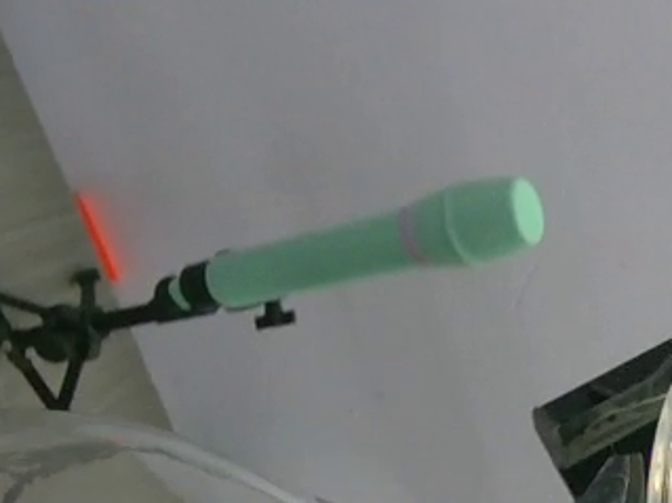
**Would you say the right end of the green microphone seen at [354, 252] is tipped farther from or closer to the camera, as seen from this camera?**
closer

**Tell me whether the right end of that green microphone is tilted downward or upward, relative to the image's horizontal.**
up

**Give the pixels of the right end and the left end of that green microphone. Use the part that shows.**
[542, 206] and [144, 303]

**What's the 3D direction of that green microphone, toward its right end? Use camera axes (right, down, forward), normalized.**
[0.76, -0.21, -0.62]

